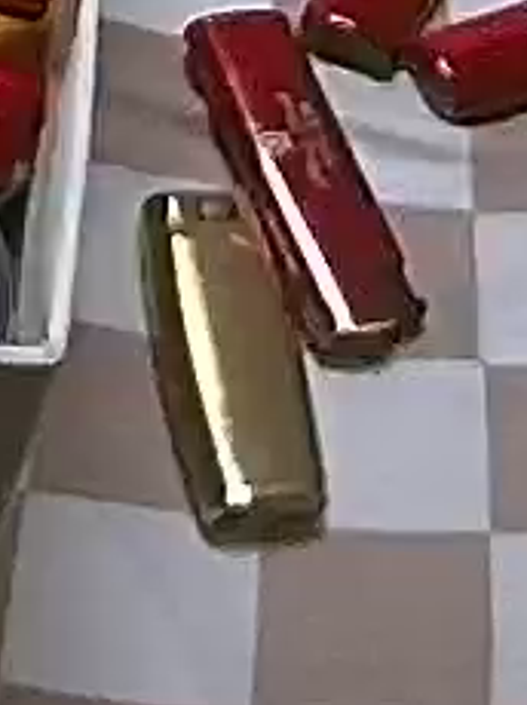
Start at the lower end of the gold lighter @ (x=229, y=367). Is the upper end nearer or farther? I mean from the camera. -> farther
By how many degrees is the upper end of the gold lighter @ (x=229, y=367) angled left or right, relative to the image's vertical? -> 13° left
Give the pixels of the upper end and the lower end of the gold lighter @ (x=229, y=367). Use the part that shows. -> (x=187, y=187) and (x=271, y=545)
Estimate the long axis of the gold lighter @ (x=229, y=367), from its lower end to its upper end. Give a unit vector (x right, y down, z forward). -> x=-0.21, y=-0.86, z=0.47
